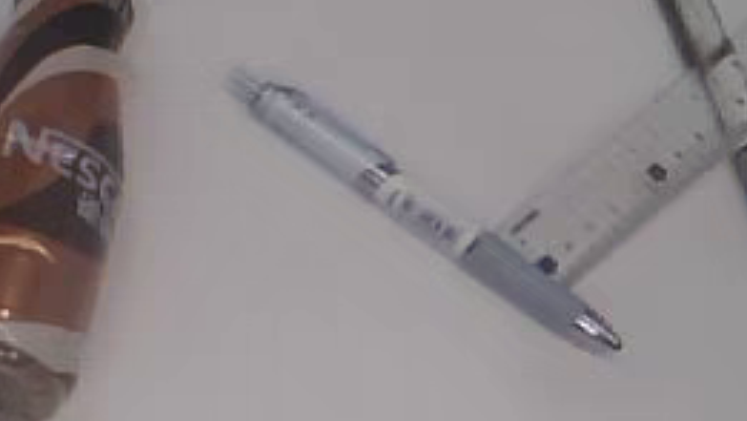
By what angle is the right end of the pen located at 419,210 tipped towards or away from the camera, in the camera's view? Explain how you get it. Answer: Ends: right 616,352; left 232,73
Axis, left to right (right, down, forward): [0.80, 0.60, -0.06]
Result: towards the camera by 2°
